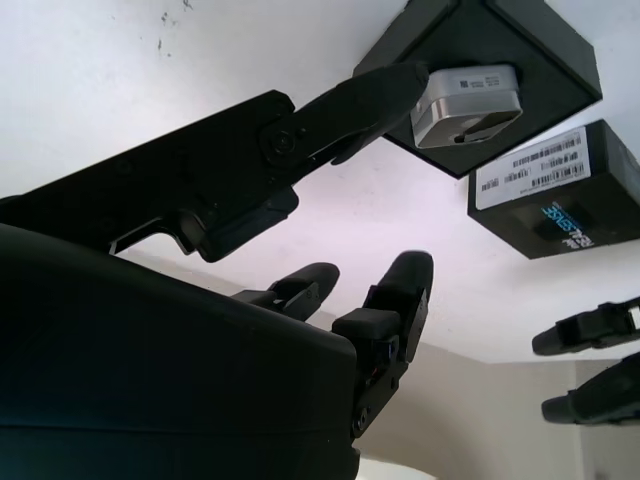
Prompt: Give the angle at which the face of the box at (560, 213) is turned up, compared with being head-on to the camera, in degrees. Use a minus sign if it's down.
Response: -58

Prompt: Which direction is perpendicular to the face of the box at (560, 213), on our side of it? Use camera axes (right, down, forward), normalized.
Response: x=-0.23, y=0.88, z=-0.41

